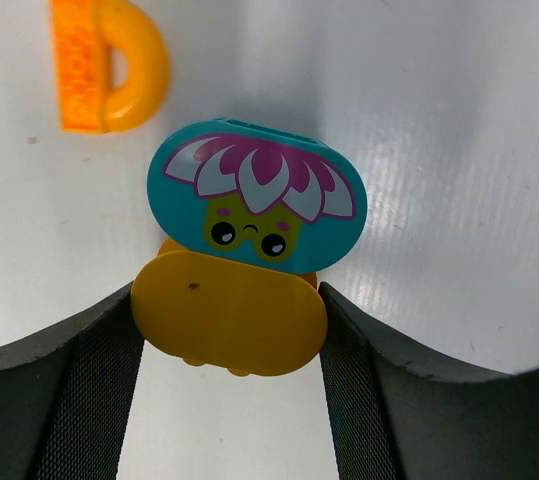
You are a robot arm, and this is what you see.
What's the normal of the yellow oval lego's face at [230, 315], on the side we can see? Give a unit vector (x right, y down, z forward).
x=-0.01, y=0.32, z=-0.95
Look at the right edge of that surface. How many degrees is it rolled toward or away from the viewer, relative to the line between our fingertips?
3 degrees toward
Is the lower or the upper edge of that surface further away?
lower
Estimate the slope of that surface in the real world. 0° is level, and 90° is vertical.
1 degree
